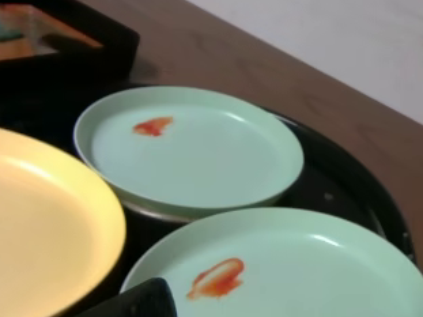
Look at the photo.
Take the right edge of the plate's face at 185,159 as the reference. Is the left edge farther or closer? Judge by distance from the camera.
Closer.
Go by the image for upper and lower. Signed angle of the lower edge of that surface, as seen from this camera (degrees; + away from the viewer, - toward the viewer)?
-54
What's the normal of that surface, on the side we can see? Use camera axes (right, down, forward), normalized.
[0.15, -0.80, -0.58]
